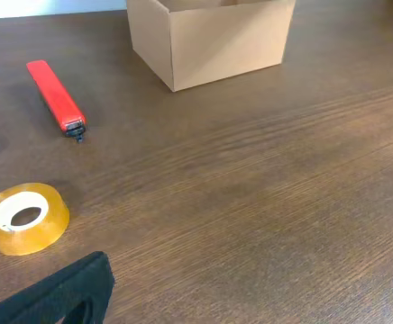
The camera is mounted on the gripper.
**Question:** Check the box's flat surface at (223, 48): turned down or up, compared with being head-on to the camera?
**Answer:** Down

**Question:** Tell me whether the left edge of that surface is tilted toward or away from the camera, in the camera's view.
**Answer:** Toward

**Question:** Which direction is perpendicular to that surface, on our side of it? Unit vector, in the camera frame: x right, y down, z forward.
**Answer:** x=0.50, y=0.64, z=-0.59

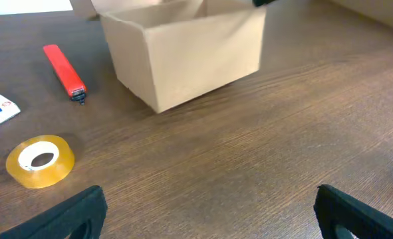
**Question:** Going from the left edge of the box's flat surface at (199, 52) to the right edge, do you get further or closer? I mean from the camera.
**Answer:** Further

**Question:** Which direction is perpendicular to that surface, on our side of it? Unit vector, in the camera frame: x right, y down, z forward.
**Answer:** x=0.58, y=0.48, z=-0.65

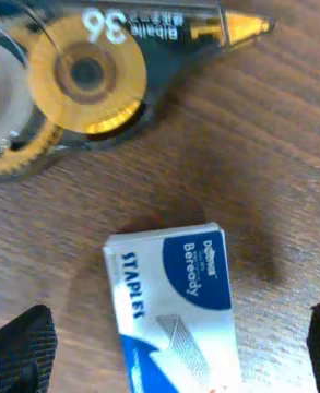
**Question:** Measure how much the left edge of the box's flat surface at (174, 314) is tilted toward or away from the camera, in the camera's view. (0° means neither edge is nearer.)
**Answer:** Away by 1°

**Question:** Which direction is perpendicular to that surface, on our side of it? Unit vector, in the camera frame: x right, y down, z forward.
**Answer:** x=-0.06, y=0.06, z=-1.00

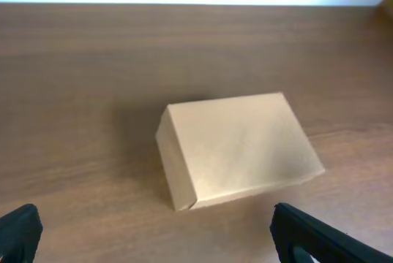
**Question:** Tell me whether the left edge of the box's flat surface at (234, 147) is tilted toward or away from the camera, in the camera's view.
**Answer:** Toward

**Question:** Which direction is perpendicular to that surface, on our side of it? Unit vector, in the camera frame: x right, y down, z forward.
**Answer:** x=0.31, y=-0.47, z=-0.83

